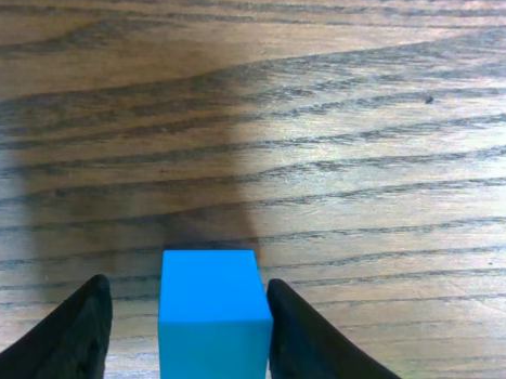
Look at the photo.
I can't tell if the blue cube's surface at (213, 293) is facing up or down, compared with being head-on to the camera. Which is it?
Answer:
up
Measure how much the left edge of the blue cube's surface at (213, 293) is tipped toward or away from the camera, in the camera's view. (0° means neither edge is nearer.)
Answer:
4° toward
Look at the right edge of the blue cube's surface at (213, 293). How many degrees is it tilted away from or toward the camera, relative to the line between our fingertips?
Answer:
2° away
